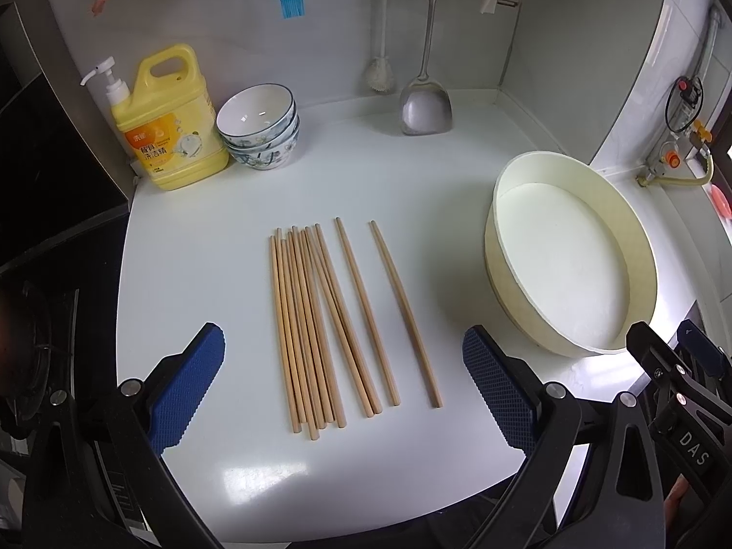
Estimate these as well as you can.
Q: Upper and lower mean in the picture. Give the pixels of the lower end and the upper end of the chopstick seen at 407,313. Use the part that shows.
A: 439,407 and 372,220
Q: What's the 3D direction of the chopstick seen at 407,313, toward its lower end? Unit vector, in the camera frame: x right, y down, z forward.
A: x=0.29, y=0.87, z=-0.40
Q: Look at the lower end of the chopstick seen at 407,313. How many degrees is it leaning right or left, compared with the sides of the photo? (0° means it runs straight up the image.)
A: 20 deg right.
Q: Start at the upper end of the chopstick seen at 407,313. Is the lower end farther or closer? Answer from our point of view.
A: Closer.
